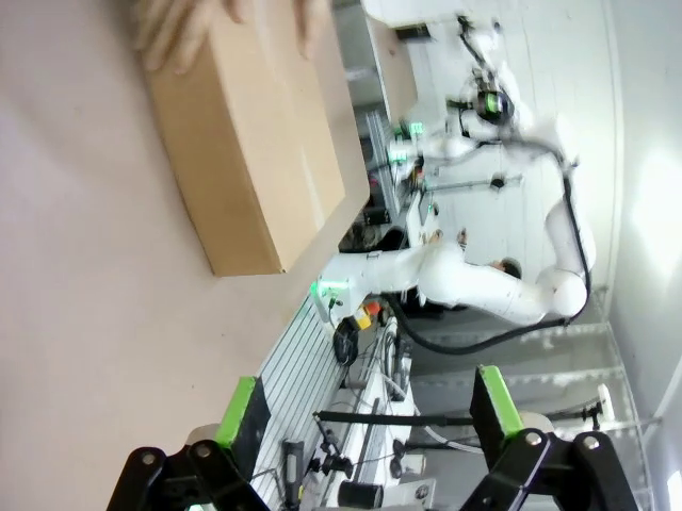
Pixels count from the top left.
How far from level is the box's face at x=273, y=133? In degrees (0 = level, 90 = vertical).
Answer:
1 deg
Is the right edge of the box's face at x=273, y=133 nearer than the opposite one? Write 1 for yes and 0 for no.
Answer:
0
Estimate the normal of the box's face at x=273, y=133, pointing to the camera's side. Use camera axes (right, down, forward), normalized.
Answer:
x=0.92, y=-0.06, z=-0.38
